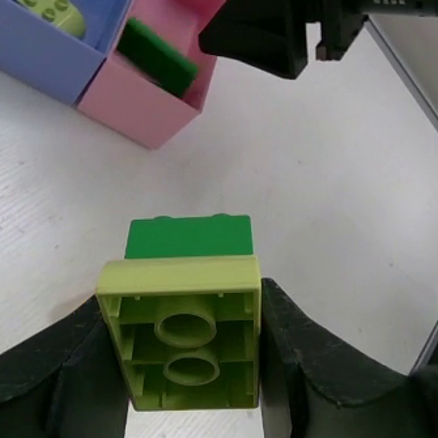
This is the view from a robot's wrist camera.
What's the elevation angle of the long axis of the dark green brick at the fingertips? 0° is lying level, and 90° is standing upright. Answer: 35 degrees
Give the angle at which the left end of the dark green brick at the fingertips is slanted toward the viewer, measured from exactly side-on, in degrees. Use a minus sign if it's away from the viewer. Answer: -6
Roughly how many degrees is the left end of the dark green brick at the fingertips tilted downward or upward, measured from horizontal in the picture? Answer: down by 2 degrees
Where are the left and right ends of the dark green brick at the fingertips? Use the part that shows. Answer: [125, 240] and [252, 234]
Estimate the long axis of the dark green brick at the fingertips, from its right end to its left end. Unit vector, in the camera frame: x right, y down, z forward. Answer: (-1.00, 0.04, 0.04)
